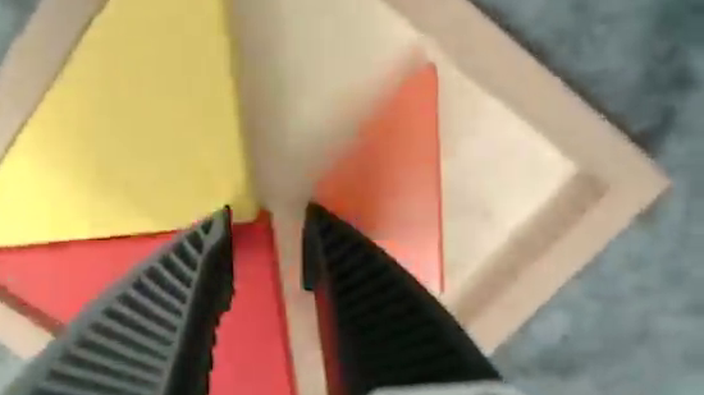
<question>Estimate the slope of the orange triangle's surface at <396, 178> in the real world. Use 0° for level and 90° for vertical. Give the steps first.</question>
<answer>Normal (right, down, forward): [0.01, 0.38, -0.93]
Up: [0.07, 0.37, -0.93]
Result: 3°</answer>
